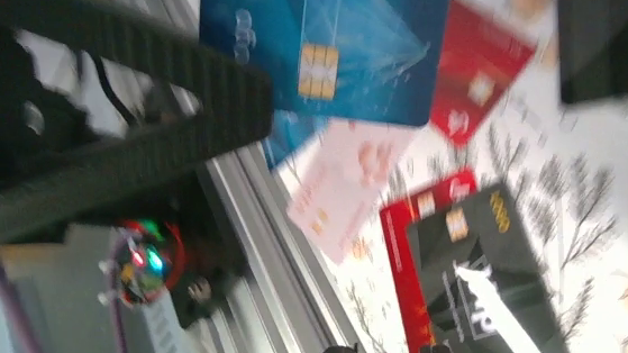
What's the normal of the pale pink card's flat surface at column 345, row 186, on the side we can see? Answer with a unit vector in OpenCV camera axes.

[-0.72, -0.16, -0.67]

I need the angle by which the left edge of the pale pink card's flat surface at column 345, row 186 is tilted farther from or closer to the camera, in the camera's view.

43° farther

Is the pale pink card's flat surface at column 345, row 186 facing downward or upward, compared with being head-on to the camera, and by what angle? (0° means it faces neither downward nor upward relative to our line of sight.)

11° up

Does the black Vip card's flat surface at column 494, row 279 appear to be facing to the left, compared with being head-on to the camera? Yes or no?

yes

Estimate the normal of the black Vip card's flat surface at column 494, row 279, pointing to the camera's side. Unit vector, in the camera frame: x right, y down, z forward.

[-0.72, -0.17, -0.67]

